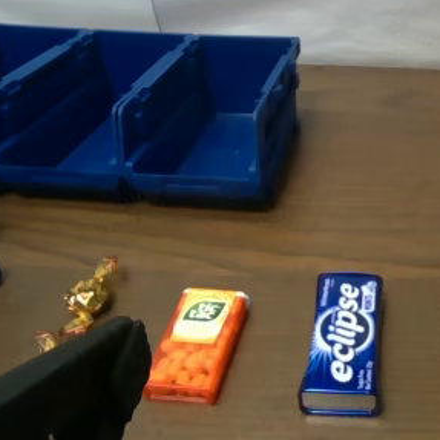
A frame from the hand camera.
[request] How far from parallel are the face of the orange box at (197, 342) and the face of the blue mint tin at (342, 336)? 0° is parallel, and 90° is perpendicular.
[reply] 3 degrees
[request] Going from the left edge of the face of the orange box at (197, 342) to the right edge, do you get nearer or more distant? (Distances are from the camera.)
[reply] Nearer
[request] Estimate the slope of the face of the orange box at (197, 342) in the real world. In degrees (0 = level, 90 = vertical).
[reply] 5 degrees
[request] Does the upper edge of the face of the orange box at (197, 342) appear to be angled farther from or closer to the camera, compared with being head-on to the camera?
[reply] Farther from the camera
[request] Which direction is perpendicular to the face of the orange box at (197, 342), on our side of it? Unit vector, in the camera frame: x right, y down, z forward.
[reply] x=-0.18, y=-0.71, z=-0.68
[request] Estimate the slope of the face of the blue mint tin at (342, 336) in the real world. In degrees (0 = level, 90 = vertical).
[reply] 2 degrees
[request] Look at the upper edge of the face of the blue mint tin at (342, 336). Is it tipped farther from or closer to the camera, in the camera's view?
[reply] Farther from the camera
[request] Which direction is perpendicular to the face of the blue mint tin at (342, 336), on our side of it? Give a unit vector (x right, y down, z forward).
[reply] x=-0.17, y=-0.75, z=-0.64
